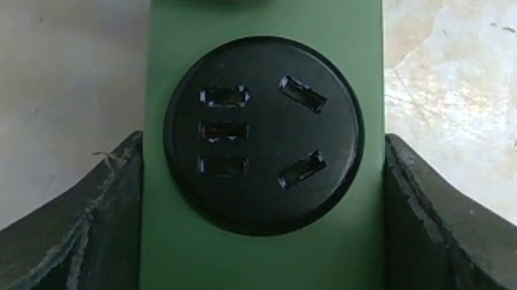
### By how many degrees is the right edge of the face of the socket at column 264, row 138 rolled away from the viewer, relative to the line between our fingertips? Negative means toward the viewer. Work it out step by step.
Normal (right, down, forward): [-0.02, -0.14, -0.99]
Line between the fingertips: [1.00, 0.00, -0.01]
Result: -1

